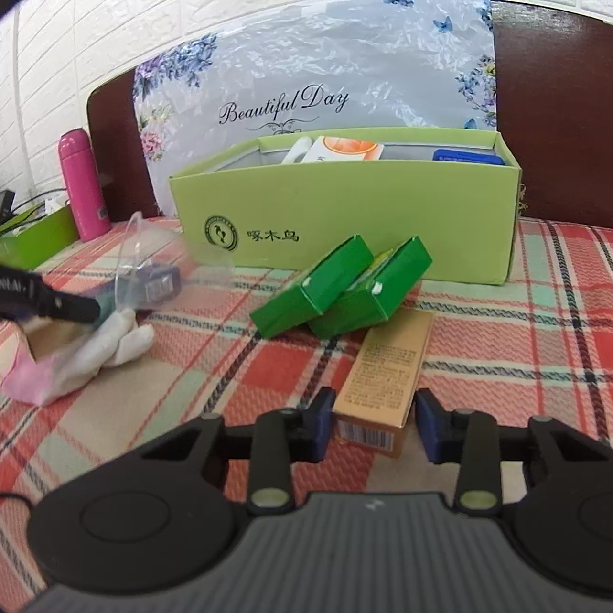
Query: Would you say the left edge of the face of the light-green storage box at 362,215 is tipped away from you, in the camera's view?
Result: yes
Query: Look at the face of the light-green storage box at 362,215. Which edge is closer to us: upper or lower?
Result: upper
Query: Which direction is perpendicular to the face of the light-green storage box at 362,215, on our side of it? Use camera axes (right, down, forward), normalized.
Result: [-0.37, 0.61, -0.70]
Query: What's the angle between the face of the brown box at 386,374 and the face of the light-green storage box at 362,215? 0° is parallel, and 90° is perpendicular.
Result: 86 degrees
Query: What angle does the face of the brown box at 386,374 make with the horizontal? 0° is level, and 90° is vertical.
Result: 3 degrees
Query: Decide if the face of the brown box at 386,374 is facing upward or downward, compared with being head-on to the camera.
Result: up
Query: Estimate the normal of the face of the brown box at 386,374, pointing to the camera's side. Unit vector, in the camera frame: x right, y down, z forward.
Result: [-0.14, -0.83, -0.54]
